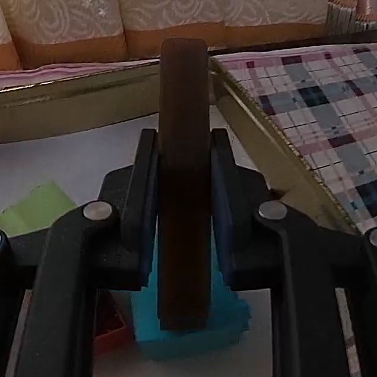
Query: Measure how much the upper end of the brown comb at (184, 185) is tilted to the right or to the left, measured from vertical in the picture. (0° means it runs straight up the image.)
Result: 0 deg
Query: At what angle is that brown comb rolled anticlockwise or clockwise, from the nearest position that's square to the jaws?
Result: 0 deg
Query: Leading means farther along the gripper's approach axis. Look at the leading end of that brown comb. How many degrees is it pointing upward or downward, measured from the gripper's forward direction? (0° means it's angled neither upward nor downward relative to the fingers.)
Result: 57 deg up
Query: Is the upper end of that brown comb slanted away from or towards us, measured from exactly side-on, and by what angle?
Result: 4 deg towards
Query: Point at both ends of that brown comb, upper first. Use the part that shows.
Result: (184, 38) and (184, 330)
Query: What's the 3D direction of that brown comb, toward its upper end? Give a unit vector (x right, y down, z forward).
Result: [0.00, -1.00, -0.07]
